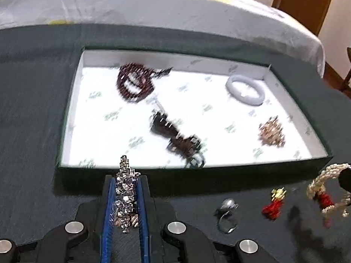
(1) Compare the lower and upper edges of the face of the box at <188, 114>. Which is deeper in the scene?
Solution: upper
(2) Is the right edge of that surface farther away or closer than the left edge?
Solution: farther away
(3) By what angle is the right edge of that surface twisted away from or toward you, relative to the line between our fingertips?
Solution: 4° away
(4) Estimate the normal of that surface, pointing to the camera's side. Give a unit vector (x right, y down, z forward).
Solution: (0.23, -0.67, -0.70)
